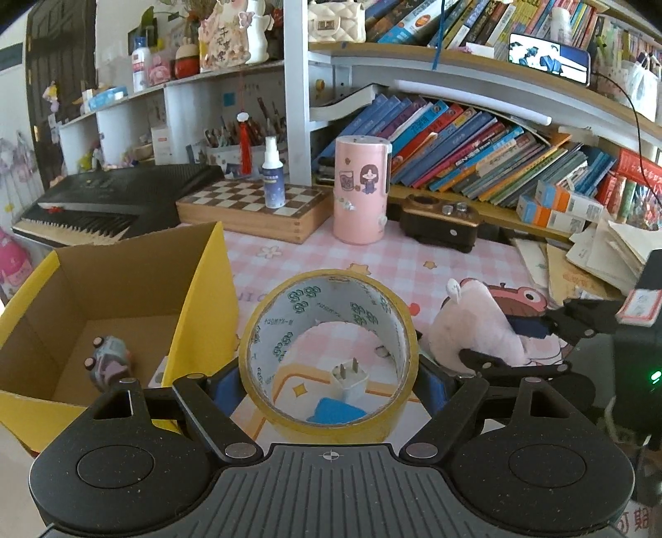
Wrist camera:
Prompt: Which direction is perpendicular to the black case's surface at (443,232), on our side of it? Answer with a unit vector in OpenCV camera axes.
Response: [-0.36, 0.45, -0.82]

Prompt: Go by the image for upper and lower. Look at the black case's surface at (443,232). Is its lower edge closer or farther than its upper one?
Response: Farther.

